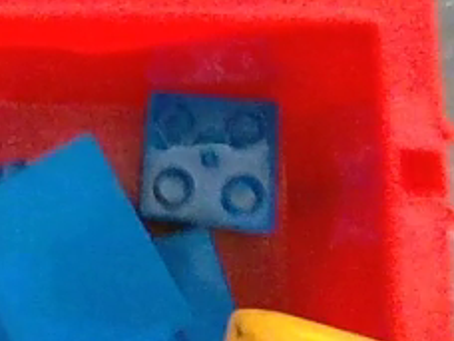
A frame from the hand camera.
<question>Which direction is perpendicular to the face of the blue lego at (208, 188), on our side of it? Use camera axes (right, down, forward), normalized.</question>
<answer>x=0.14, y=-0.11, z=-0.98</answer>
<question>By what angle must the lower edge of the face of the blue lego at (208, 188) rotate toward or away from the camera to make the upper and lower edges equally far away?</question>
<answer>turn it 5° away from the camera</answer>
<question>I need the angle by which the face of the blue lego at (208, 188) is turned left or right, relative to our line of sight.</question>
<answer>7° right</answer>
